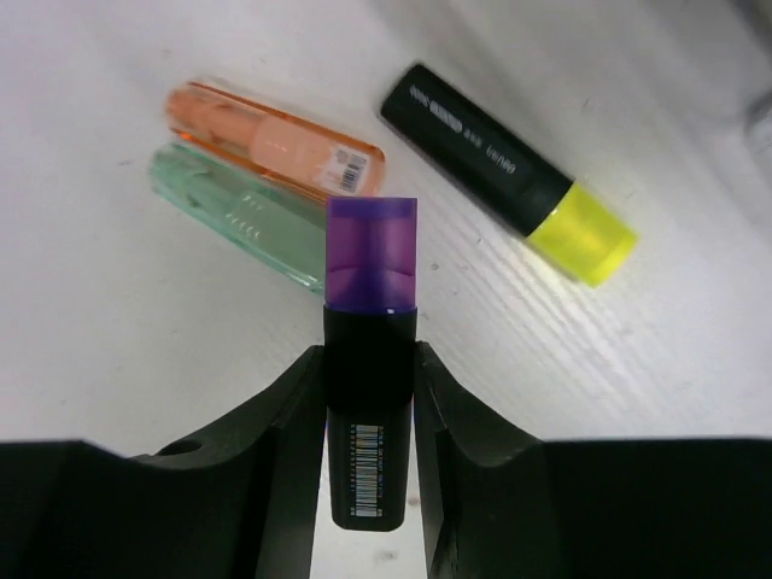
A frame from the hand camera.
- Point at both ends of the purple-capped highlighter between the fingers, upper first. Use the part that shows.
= (x=373, y=197) and (x=367, y=530)
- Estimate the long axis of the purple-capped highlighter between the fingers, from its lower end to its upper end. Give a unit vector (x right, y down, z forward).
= [0.02, -0.99, -0.14]
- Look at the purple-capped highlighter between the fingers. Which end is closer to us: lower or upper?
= The upper end
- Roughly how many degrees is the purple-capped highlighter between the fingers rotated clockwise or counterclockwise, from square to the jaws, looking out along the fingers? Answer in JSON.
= {"direction": "CW", "degrees": 3}
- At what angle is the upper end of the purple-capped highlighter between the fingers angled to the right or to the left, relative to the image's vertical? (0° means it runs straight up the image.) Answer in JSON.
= {"direction": "right", "degrees": 1}
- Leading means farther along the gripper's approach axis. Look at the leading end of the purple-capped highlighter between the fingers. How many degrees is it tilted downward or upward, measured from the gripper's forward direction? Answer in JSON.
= {"direction": "up", "degrees": 48}
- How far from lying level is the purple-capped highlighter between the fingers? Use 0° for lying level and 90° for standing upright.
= 2°
